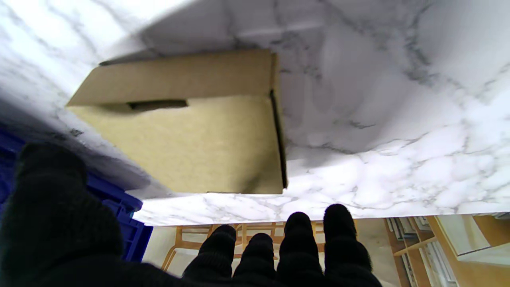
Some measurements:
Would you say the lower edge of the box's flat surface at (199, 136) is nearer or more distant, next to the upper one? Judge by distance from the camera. more distant
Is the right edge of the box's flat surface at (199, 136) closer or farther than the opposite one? closer
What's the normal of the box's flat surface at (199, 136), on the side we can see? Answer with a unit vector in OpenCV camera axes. [-0.08, 0.82, -0.57]
